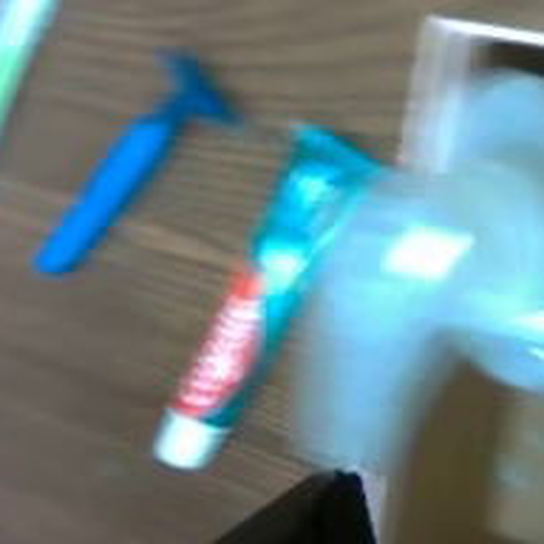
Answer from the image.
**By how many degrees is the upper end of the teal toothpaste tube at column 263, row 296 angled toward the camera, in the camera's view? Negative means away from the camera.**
21

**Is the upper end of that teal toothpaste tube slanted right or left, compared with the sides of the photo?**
Right

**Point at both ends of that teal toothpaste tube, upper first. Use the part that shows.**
column 343, row 139 and column 176, row 467

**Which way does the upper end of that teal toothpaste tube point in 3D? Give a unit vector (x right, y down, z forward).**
(0.40, -0.86, -0.32)

